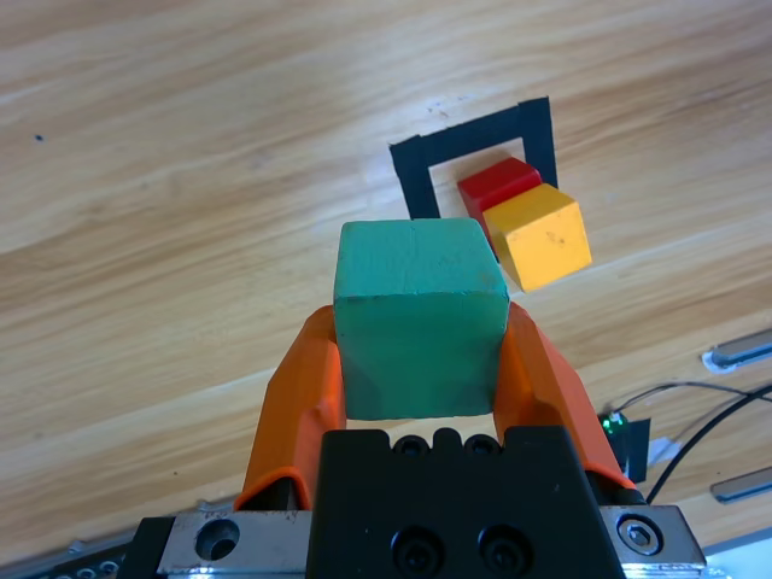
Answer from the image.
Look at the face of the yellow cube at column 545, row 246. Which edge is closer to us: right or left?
Left
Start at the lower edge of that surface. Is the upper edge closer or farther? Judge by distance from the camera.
Closer
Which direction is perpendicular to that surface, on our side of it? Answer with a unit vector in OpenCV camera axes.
(0.12, 0.46, -0.88)
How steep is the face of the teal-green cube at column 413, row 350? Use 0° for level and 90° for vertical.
8 degrees
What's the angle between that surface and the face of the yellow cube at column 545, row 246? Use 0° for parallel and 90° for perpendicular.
7 degrees
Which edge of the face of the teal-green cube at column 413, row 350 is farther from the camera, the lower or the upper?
Lower
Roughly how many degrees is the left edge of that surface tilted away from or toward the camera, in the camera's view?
Toward by 5 degrees
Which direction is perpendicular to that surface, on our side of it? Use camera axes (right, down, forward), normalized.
(0.02, 0.53, -0.85)
